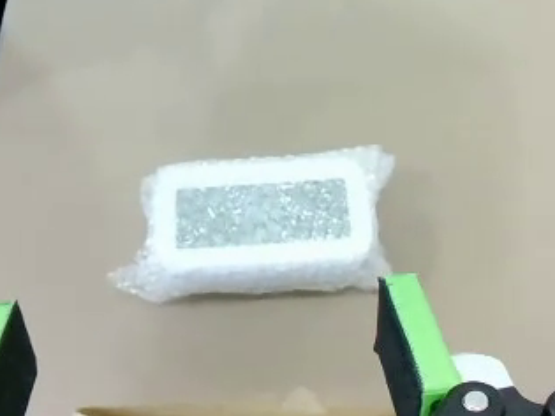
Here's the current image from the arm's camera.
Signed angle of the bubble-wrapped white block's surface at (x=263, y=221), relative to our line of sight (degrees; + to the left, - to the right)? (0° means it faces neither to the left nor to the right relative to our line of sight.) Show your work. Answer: Normal (right, down, forward): x=-0.02, y=-0.39, z=-0.92
Result: 2
